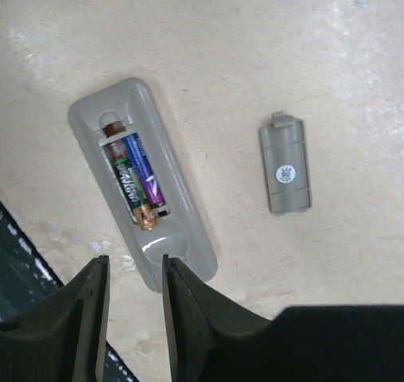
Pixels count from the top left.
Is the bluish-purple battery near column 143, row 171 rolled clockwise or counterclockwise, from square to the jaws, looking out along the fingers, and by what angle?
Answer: counterclockwise by 25°
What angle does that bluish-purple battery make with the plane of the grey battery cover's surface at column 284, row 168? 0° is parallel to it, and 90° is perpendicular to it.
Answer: 1°
